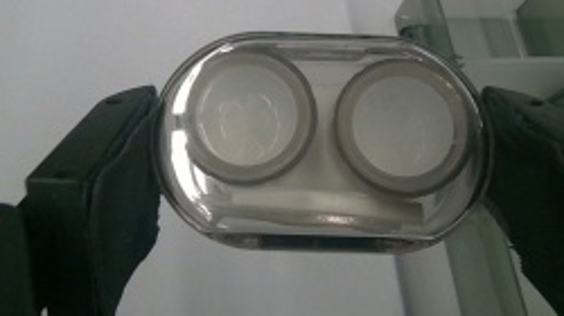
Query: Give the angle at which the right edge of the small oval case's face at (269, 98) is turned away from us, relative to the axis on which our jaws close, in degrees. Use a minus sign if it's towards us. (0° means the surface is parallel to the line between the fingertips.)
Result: 0
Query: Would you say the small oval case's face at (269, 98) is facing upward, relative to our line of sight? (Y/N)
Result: Y
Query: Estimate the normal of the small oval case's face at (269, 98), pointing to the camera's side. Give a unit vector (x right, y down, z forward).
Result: [0.01, -0.07, -1.00]
